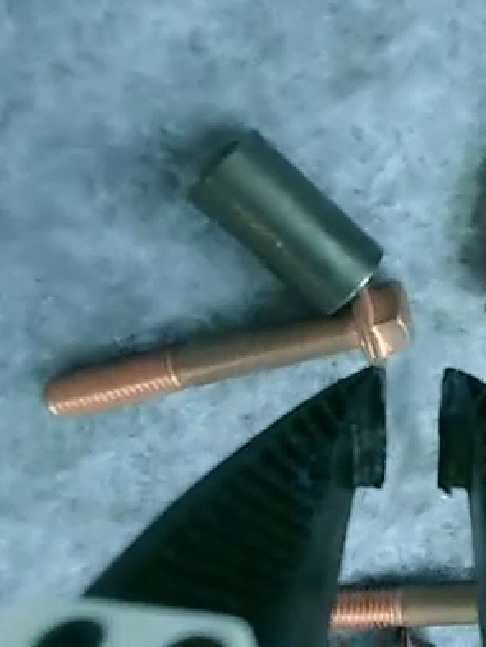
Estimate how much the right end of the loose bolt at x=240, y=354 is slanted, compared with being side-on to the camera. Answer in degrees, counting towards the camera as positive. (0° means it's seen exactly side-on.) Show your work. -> Ends: right x=410, y=315; left x=42, y=398
Axis, left to right (right, down, forward): x=0.91, y=-0.20, z=-0.36
Result: 23
